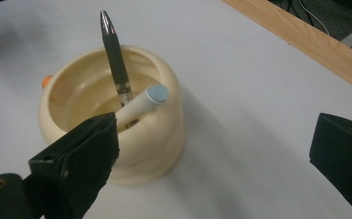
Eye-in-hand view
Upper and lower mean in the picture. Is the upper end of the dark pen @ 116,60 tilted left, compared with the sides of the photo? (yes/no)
Yes
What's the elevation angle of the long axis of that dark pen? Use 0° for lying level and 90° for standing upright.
50 degrees
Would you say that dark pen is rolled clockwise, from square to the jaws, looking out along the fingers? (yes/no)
No
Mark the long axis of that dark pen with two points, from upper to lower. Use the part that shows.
102,10 and 128,105
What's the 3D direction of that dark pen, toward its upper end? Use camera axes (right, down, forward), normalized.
(-0.17, -0.93, -0.32)
